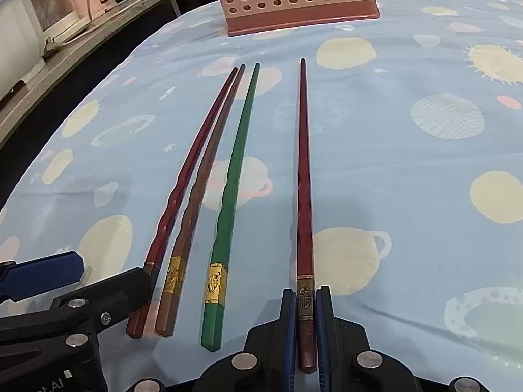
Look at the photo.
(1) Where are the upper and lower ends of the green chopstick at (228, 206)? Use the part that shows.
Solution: (258, 63) and (209, 351)
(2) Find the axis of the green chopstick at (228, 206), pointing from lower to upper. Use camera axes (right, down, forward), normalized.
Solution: (0.07, -0.76, 0.65)
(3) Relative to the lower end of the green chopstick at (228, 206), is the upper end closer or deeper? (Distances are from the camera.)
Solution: deeper
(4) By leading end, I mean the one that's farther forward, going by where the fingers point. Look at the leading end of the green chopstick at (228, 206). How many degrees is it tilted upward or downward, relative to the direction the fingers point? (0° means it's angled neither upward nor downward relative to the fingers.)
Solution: up by 39 deg
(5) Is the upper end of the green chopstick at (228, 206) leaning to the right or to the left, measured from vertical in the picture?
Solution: right
